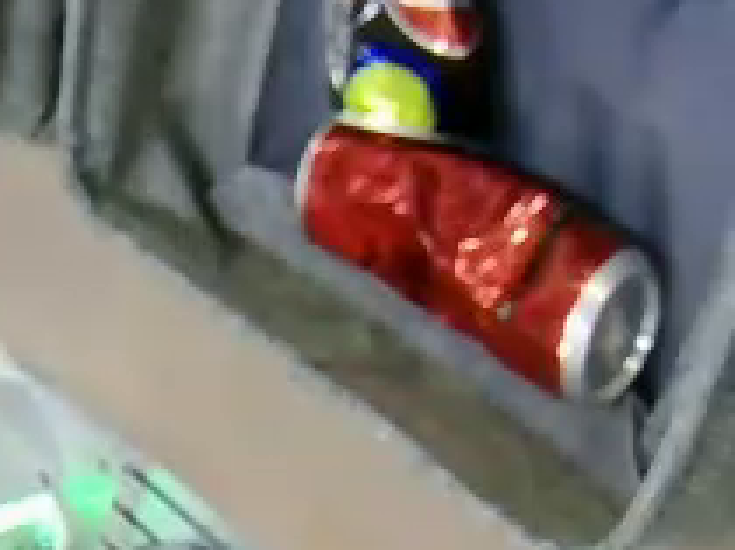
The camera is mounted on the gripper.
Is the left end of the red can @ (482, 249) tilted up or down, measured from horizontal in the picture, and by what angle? up by 29 degrees
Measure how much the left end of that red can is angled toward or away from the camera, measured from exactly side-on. away by 29 degrees
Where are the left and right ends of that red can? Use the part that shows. (305, 158) and (652, 349)
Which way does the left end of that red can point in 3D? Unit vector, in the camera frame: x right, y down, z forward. [-0.75, -0.39, 0.54]
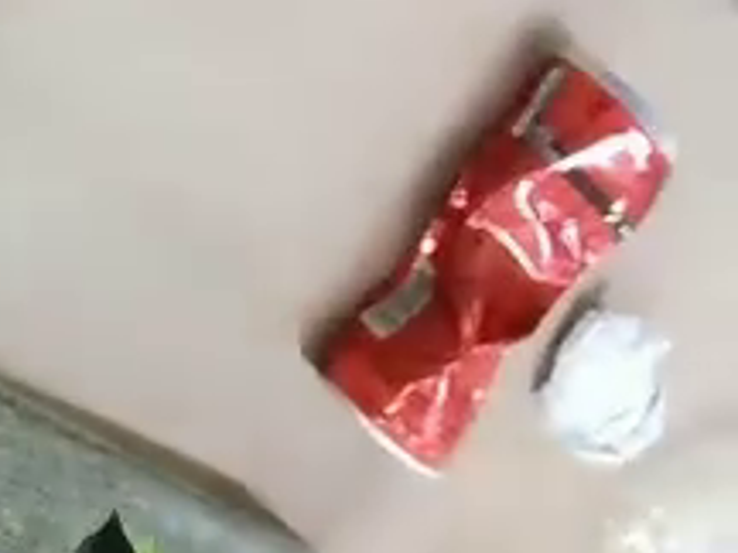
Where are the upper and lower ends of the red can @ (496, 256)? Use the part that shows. (618, 84) and (362, 421)
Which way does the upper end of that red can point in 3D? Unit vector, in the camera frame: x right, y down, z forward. [0.64, -0.76, -0.06]
